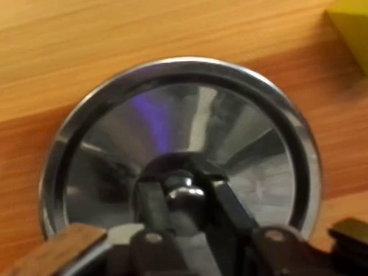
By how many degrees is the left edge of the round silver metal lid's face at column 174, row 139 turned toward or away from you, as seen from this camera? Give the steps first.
Normal (right, down, forward): [0.14, 0.30, -0.94]
Result: toward by 7°
